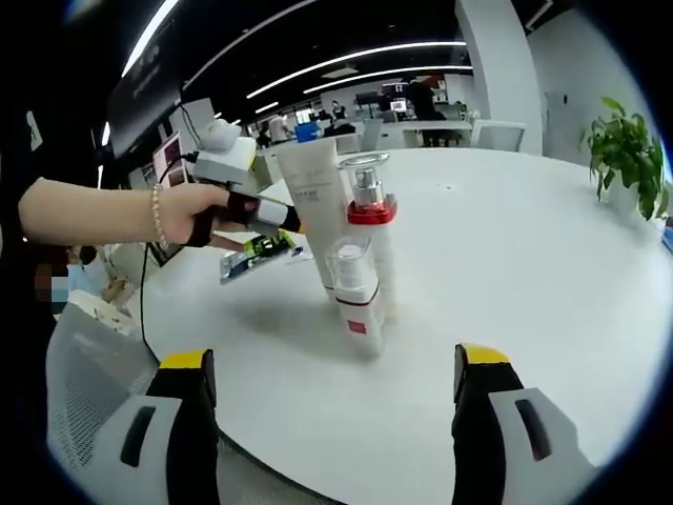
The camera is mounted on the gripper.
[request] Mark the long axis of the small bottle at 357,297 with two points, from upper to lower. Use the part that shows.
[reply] 343,237 and 370,357
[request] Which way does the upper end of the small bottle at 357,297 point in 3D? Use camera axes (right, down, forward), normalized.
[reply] [-0.22, -0.86, -0.45]
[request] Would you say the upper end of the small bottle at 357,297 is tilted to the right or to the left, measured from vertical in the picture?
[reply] To the left.
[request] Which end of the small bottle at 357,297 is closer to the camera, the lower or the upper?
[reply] The upper end.
